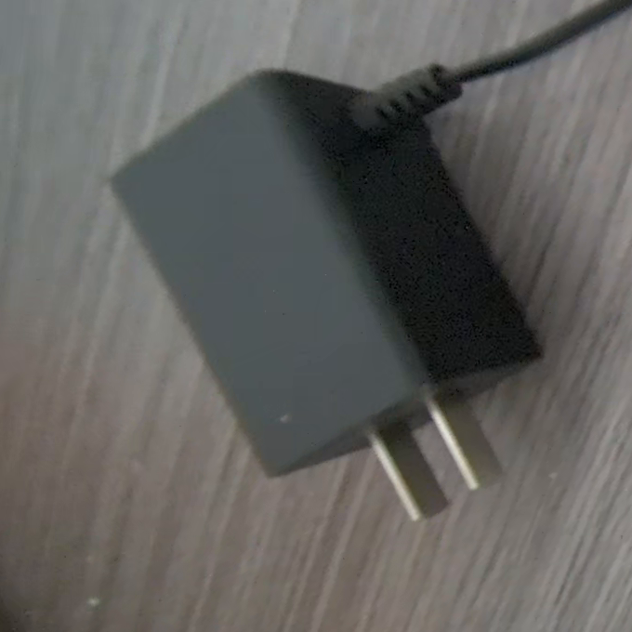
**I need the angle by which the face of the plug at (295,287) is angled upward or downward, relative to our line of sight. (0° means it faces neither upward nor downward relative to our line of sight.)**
7 degrees downward

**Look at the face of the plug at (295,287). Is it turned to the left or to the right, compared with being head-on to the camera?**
to the left

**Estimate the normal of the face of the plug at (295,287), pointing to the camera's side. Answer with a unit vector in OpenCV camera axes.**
x=-0.78, y=0.11, z=-0.62

